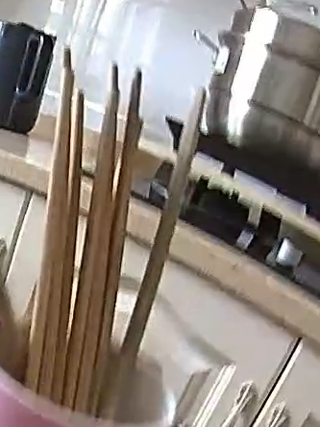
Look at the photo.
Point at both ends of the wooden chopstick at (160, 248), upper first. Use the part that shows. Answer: (201, 88) and (110, 407)
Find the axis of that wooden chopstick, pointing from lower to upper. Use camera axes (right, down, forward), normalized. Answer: (0.28, -0.90, 0.33)
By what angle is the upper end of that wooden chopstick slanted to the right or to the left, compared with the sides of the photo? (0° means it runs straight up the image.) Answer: 16 deg to the right.
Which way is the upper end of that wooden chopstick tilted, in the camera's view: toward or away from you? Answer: Away from me.
